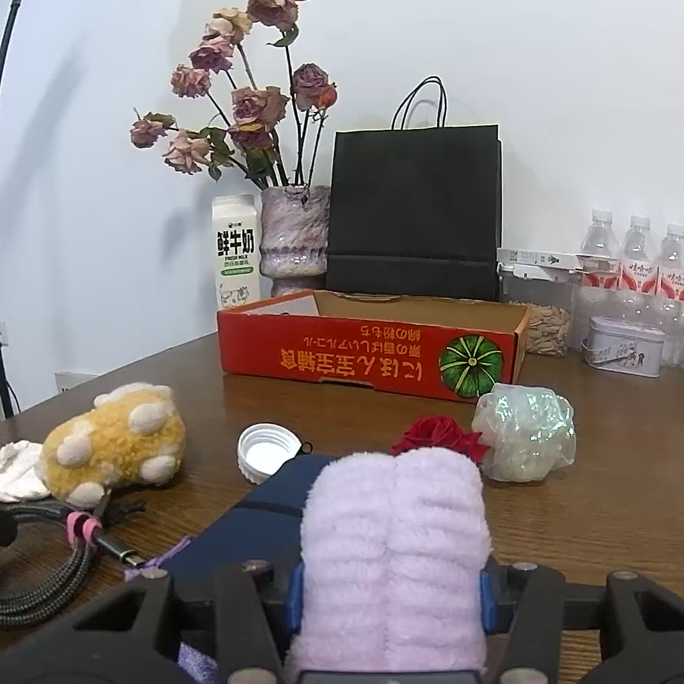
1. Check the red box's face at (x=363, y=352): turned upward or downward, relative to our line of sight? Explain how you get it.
Normal (right, down, forward): (-0.43, 0.23, -0.87)
Result: downward
